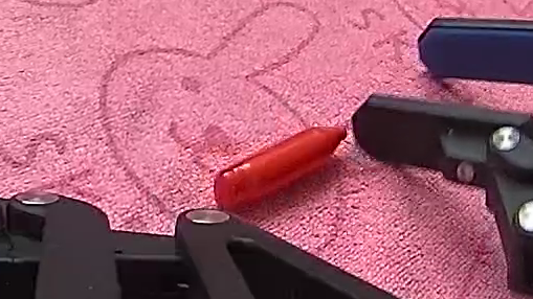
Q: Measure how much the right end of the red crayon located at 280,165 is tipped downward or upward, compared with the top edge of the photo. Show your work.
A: Ends: right 345,130; left 214,198
Result: 27 degrees upward
